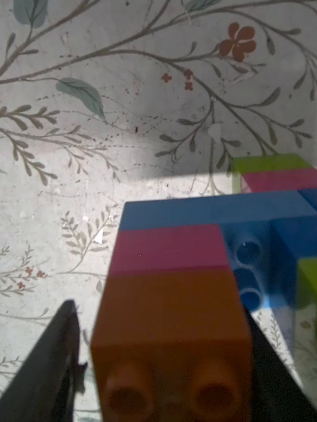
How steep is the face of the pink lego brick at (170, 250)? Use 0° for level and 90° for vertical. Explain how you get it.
Normal (right, down, forward): [-0.07, -0.87, -0.49]
Up: [-0.01, 0.45, -0.89]
Result: 87 deg
